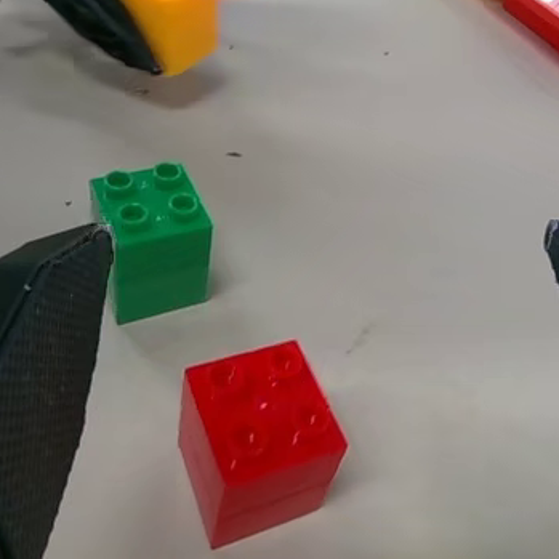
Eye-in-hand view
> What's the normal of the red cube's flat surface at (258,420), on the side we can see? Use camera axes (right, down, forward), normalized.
x=0.14, y=-0.59, z=-0.80
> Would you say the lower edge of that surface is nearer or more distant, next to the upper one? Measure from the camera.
Nearer
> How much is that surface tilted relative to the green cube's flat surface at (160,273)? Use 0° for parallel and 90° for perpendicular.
84 deg
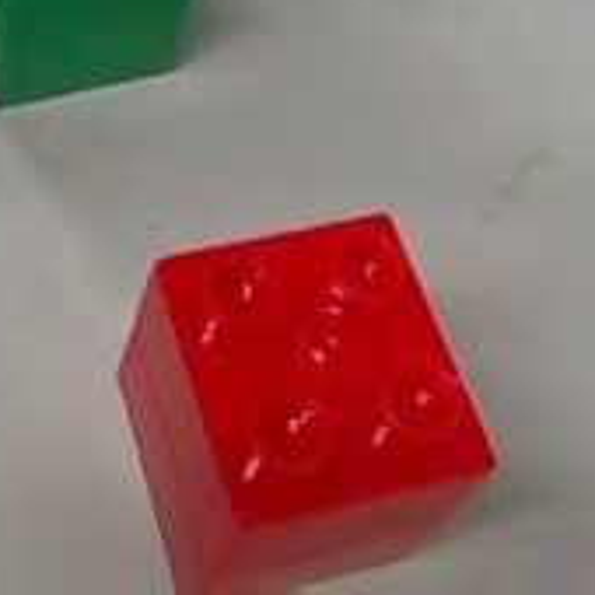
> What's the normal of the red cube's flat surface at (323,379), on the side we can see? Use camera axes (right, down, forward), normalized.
x=0.24, y=-0.29, z=-0.93
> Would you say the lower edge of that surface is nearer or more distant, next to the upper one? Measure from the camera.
Nearer
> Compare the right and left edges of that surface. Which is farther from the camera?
The right edge
